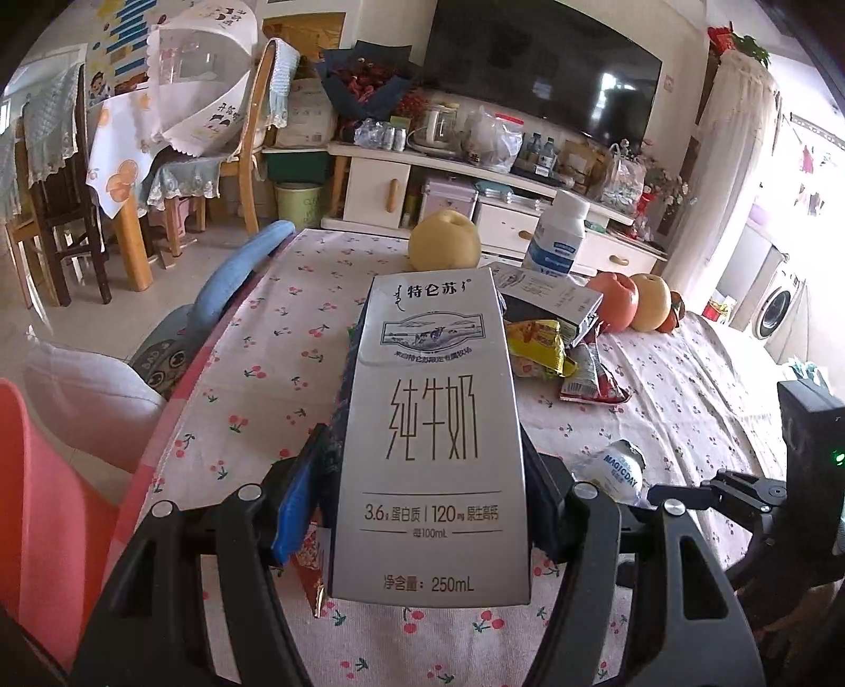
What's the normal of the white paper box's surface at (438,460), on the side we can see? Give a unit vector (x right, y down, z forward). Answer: (-0.12, -0.60, -0.79)
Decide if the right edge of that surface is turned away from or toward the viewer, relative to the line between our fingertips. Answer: Toward the viewer
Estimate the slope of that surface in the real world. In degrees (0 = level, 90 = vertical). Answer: 22°
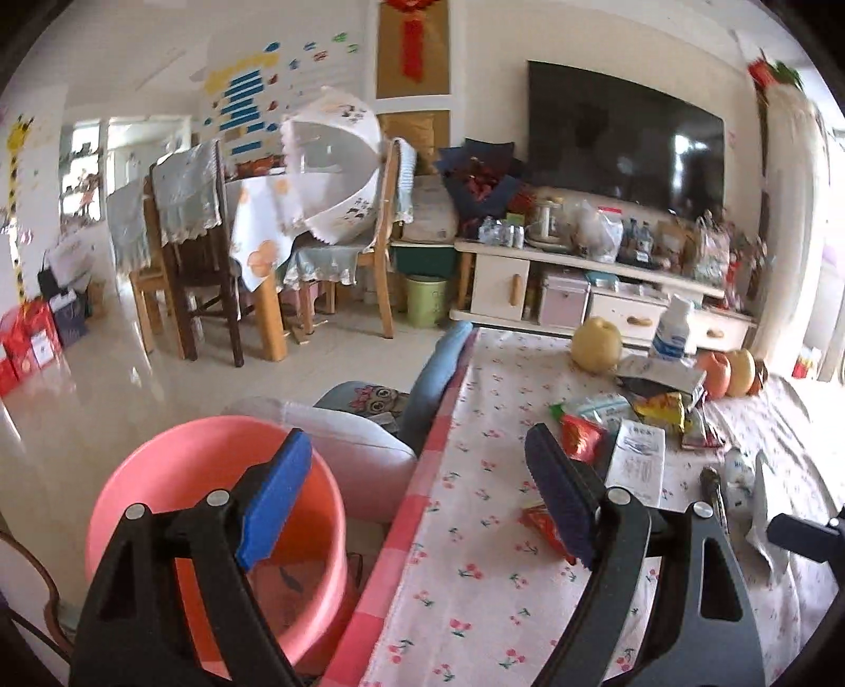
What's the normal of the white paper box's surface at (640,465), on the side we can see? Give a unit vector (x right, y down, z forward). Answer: (-0.05, -0.90, -0.43)
